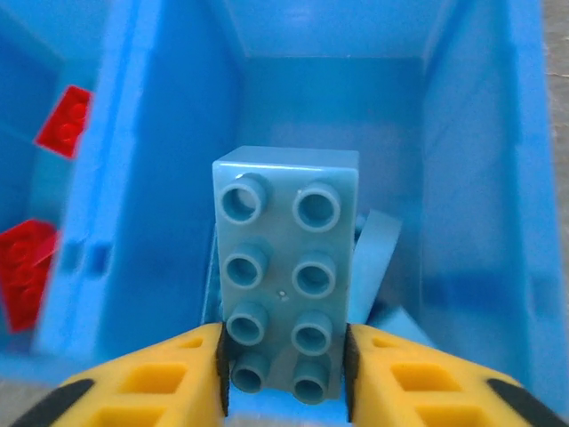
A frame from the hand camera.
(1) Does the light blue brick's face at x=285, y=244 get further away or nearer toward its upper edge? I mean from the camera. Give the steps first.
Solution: Normal (right, down, forward): (-0.15, 0.33, -0.93)
Result: nearer
